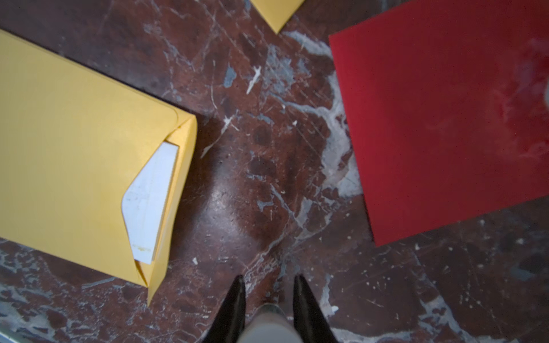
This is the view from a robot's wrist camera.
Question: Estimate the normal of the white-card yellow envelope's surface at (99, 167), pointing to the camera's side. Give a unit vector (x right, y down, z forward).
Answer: [-0.01, 0.28, -0.96]

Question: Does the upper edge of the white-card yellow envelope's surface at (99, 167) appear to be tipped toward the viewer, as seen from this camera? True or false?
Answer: true

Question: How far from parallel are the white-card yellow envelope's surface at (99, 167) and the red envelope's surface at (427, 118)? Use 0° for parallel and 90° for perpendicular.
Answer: 2 degrees

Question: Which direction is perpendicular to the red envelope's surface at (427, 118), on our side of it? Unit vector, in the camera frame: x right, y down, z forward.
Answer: [-0.01, 0.32, -0.95]

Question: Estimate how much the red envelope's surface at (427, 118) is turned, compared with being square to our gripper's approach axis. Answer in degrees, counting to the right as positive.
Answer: -2

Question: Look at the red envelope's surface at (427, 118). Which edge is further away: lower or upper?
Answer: lower

